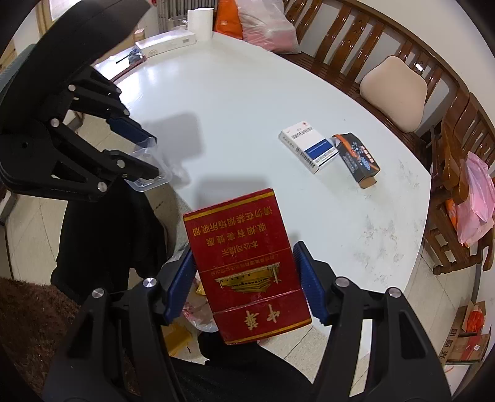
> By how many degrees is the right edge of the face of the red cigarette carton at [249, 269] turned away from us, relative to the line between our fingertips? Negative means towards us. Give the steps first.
Normal (right, down, forward): x=-0.02, y=-0.23, z=-0.97
Line between the fingertips: x=1.00, y=0.00, z=0.00
Result: -1
